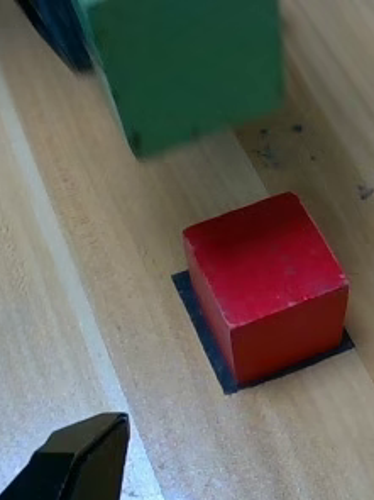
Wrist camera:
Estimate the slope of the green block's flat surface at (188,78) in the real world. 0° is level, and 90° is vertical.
89 degrees
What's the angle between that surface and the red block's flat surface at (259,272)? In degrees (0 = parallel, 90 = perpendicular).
88 degrees
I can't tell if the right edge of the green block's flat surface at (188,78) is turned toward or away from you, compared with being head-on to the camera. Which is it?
away
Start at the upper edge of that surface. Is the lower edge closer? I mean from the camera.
no
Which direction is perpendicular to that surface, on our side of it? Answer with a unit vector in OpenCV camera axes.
[0.31, 0.72, -0.61]
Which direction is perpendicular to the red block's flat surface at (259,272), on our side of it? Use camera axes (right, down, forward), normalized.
[-0.12, -0.57, -0.81]
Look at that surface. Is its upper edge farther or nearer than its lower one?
farther
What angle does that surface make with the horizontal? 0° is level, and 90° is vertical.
2 degrees
